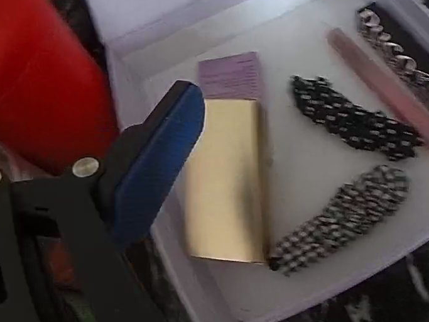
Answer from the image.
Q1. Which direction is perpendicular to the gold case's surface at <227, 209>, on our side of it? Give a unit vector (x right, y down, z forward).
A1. (-0.25, -0.10, -0.96)

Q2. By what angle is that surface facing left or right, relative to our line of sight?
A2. 13° left

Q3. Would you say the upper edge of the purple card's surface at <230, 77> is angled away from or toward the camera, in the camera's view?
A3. away

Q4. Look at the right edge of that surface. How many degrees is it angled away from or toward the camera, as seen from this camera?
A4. 19° toward

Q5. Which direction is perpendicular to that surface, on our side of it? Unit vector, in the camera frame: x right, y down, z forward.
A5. (-0.34, -0.30, -0.89)

